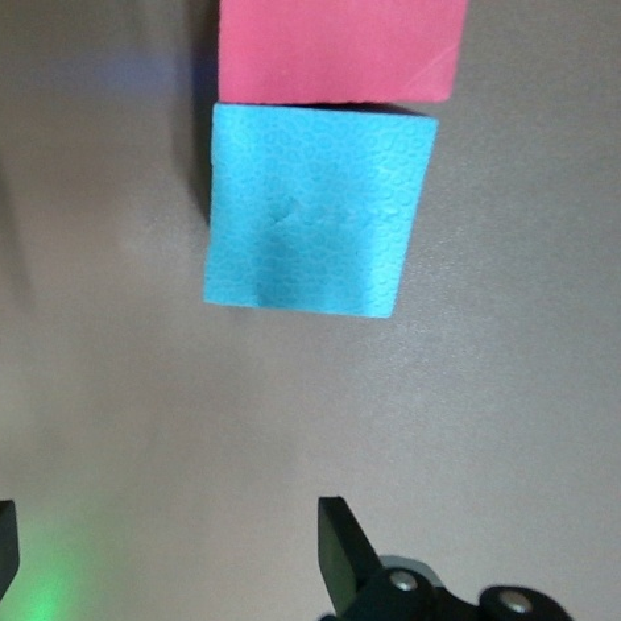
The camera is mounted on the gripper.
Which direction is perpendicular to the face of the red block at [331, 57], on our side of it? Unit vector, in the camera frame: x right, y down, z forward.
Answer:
x=0.09, y=0.44, z=-0.89
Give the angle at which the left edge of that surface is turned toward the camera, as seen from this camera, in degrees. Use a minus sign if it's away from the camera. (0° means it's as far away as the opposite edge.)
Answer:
7
